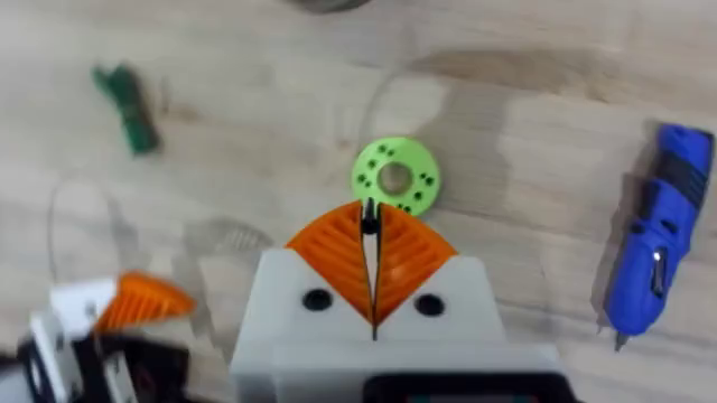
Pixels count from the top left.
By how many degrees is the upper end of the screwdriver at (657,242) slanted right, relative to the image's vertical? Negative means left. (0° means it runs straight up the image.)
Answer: 20
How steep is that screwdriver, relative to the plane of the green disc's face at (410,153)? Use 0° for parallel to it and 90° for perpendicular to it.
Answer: 2°
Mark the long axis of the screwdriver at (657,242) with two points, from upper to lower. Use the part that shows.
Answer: (699,127) and (617,351)
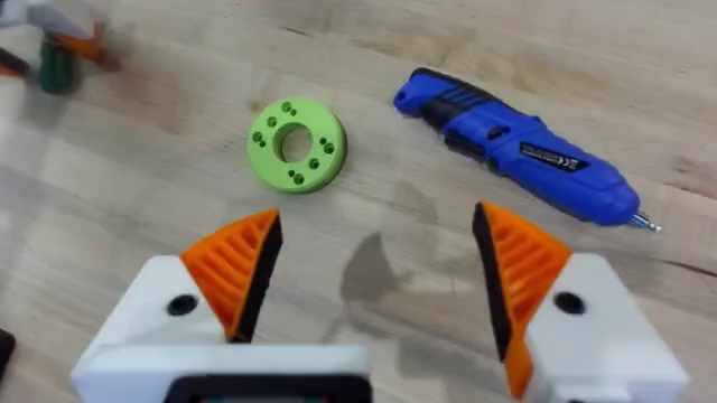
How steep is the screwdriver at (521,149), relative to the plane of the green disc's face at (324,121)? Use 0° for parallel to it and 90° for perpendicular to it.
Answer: 3°
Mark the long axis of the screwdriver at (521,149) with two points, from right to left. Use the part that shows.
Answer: (657,233) and (405,78)
